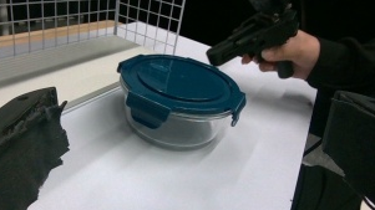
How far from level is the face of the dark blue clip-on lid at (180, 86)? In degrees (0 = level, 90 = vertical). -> 1°.
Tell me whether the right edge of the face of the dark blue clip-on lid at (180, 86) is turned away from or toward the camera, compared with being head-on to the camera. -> Away.
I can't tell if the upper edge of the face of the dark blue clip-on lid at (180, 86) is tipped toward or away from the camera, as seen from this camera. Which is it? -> Away.
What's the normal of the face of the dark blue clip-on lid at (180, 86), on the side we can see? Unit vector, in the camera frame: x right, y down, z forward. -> x=0.23, y=-0.84, z=-0.50
